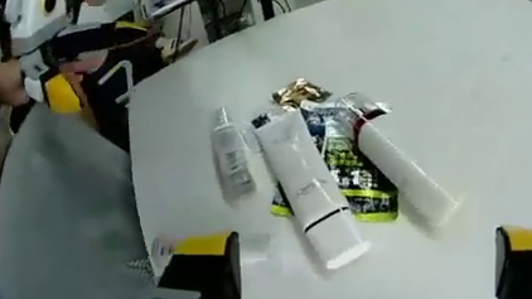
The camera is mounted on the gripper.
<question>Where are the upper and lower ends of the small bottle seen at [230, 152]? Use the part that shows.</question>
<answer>[219, 108] and [243, 195]</answer>
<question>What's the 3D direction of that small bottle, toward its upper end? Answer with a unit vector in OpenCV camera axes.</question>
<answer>[-0.29, -0.66, 0.69]</answer>
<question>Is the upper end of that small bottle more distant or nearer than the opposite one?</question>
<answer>more distant</answer>
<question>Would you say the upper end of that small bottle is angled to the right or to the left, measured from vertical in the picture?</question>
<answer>left</answer>
